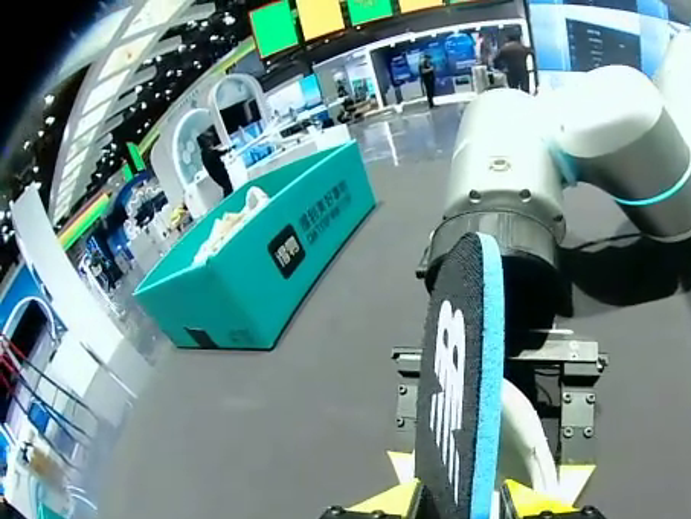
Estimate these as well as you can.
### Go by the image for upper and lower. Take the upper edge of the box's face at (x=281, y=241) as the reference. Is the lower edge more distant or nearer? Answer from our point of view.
Nearer

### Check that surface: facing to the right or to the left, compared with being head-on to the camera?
Right

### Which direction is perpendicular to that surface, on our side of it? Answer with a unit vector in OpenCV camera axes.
[0.82, -0.07, -0.57]

